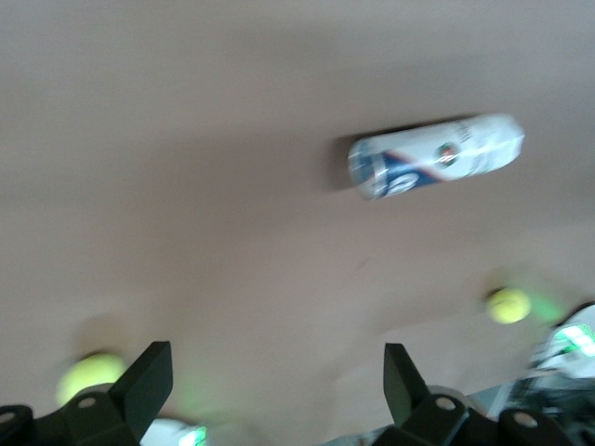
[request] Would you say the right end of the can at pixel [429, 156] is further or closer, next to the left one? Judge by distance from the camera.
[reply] Further.
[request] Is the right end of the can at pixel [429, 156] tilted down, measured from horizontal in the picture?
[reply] No.
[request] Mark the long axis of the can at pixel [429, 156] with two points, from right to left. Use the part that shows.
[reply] [524, 135] and [349, 174]
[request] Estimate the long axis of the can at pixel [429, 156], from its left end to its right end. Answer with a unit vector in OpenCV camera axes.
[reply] (0.94, -0.24, 0.23)
